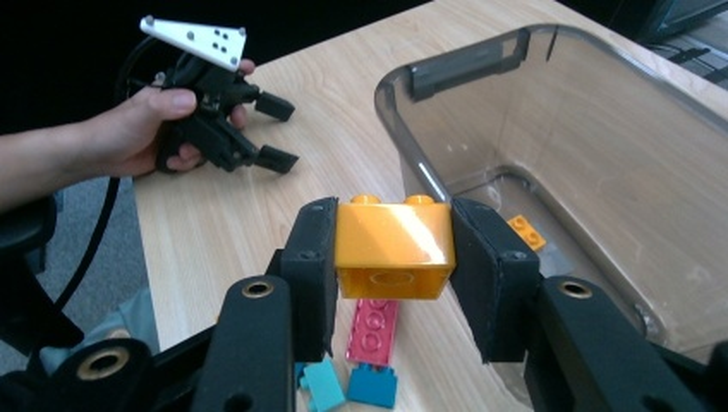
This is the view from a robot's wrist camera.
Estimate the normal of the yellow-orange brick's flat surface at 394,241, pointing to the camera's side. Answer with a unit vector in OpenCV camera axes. x=0.01, y=-0.48, z=-0.88
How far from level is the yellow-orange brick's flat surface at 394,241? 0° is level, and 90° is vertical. 9 degrees
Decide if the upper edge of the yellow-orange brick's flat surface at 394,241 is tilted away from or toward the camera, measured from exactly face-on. away
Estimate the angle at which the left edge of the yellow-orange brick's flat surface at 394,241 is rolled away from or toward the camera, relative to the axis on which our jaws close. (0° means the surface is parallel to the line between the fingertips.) 0 degrees
